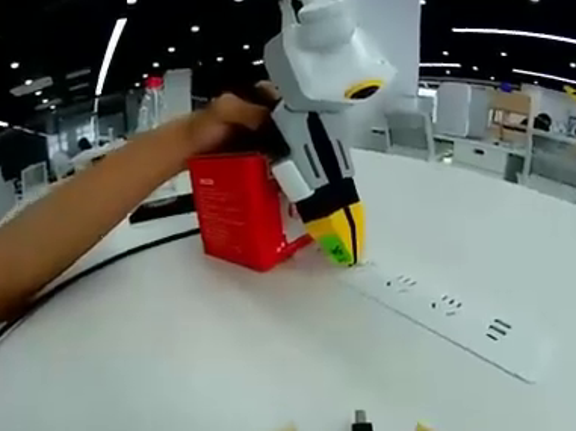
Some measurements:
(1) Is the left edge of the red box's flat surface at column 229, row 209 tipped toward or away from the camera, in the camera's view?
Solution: away from the camera
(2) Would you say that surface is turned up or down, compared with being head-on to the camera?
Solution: down
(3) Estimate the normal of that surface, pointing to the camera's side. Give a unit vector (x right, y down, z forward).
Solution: [-0.61, 0.30, -0.73]
